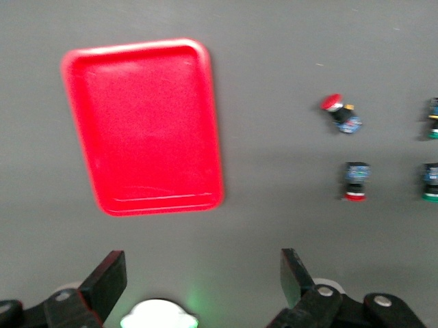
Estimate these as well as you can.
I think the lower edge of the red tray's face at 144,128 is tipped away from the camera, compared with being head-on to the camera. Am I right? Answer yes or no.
yes

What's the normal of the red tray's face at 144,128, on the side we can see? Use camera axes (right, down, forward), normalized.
(-0.03, 0.30, -0.95)

